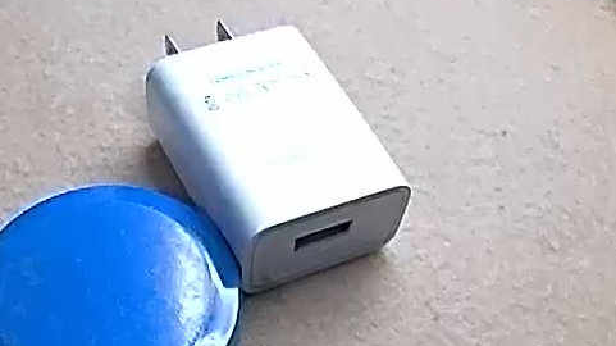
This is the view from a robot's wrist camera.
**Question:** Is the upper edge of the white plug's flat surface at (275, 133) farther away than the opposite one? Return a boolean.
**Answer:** true

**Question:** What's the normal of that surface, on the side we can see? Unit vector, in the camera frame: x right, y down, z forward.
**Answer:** x=0.12, y=-0.61, z=-0.78

